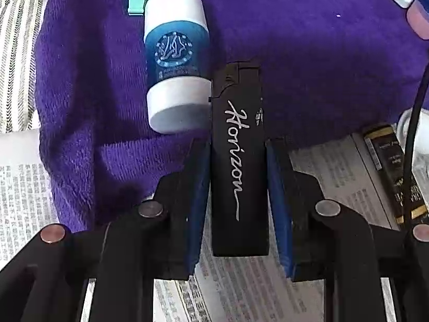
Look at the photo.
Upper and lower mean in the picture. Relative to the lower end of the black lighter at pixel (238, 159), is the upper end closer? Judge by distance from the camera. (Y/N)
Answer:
N
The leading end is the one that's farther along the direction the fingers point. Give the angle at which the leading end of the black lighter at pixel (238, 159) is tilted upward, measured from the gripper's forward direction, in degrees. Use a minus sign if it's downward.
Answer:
46
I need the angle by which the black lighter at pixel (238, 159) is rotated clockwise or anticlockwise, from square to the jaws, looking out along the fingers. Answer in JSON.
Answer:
{"direction": "anticlockwise", "degrees": 2}
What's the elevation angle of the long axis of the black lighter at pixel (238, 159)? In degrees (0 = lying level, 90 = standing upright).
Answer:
5 deg
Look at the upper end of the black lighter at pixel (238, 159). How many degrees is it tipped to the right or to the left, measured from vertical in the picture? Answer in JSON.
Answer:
{"direction": "left", "degrees": 2}
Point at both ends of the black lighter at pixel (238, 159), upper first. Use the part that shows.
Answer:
(236, 62) and (241, 256)
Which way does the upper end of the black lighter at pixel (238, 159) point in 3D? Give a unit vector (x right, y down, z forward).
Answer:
x=0.00, y=-0.98, z=0.20
